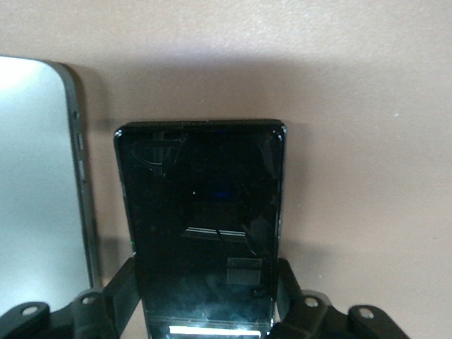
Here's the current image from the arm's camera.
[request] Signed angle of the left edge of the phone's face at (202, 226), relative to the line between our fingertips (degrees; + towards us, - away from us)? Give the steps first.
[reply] Normal (right, down, forward): [-0.05, 0.36, -0.93]
Line between the fingertips: [1.00, -0.01, 0.00]
Result: -3
